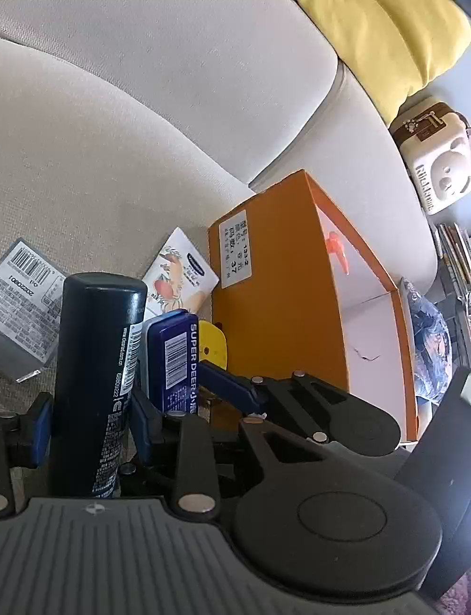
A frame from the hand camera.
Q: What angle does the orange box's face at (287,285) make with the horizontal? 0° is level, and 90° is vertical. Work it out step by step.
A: Normal (right, down, forward): x=-0.60, y=-0.30, z=-0.74
Up: x=0.79, y=-0.33, z=-0.51
Result: 90 degrees
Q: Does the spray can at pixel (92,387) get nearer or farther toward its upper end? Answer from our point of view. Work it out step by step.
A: Ends: upper (110,273); lower (73,500)
Axis, lower to upper (right, down, forward): x=0.22, y=-0.97, z=-0.13
Result: nearer
